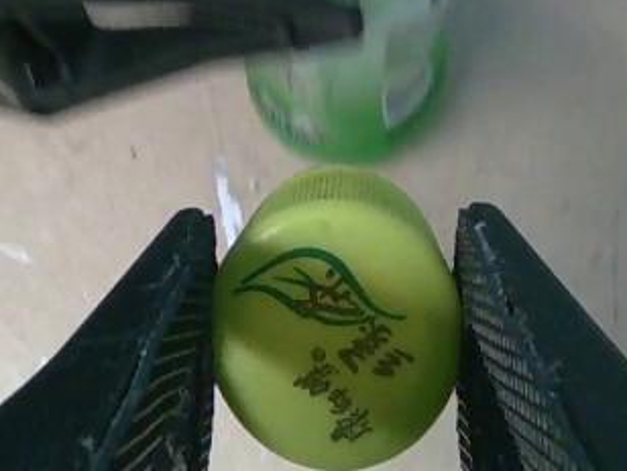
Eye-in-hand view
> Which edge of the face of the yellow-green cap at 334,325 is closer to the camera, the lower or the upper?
the upper edge
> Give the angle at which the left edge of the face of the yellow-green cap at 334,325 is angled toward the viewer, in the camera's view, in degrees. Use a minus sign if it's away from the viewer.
-1
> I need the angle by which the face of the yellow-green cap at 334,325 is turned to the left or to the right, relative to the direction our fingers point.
to the left by 1°
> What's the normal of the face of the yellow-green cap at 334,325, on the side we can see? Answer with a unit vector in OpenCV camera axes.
(-0.05, 0.32, -0.95)
